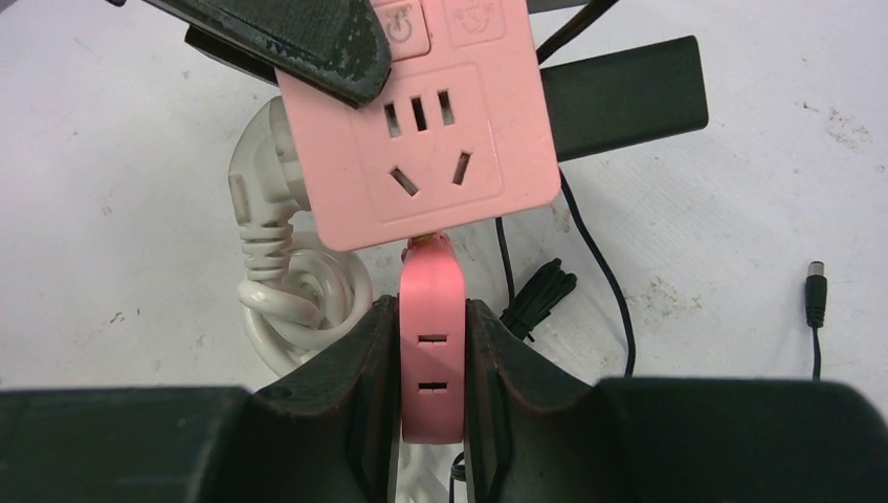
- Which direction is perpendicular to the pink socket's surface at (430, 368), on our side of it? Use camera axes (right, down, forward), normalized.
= (0.02, 0.17, -0.99)
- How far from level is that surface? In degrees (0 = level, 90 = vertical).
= 32°
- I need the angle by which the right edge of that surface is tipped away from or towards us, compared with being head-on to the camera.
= 0°
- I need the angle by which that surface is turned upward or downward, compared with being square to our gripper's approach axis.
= 40° up
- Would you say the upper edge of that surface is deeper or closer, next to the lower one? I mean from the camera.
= closer
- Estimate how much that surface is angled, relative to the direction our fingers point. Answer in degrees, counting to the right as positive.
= 1
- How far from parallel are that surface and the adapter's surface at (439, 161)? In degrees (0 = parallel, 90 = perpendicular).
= 3°
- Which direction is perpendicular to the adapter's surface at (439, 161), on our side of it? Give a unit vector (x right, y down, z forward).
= (0.07, 0.17, -0.98)
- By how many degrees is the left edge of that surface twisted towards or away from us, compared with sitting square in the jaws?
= 3° towards
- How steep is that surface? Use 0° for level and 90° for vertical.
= 33°
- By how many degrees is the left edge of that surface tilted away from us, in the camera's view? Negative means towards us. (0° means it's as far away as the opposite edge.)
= -3
